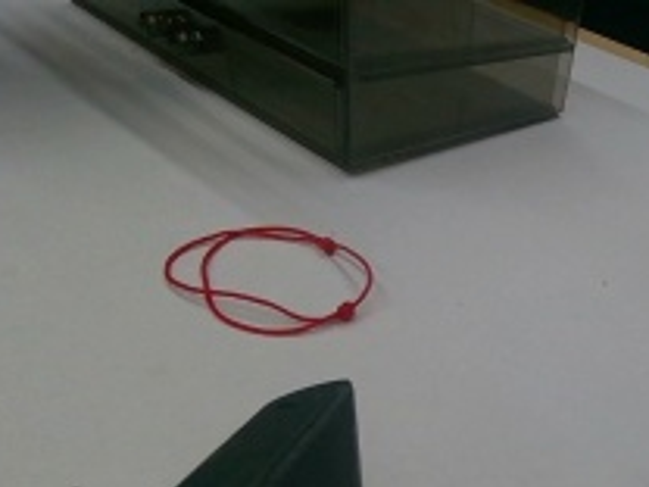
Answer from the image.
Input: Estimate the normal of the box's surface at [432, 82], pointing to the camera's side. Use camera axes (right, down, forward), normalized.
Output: x=0.57, y=0.42, z=-0.70
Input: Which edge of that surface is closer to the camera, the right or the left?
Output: left
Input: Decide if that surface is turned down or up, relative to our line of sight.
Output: down
